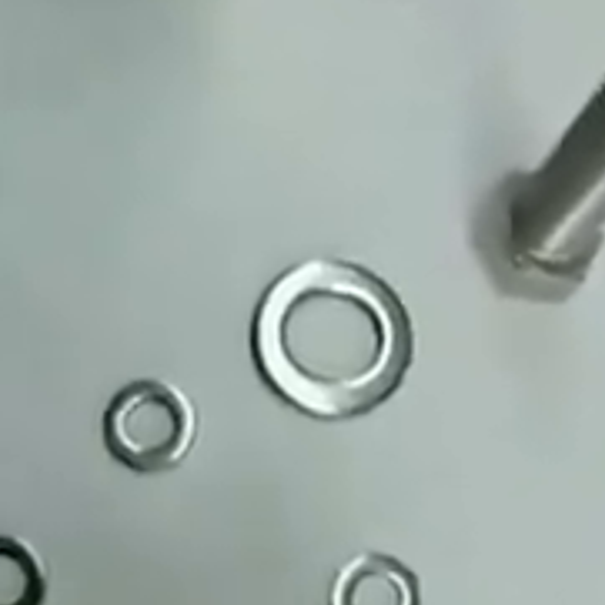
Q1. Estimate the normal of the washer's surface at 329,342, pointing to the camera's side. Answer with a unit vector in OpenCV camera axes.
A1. [0.13, -0.38, -0.91]

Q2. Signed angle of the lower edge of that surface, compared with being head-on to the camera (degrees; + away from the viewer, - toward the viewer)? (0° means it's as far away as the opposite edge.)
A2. -20

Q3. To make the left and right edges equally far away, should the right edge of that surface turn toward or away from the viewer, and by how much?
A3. turn it toward the viewer by 10°

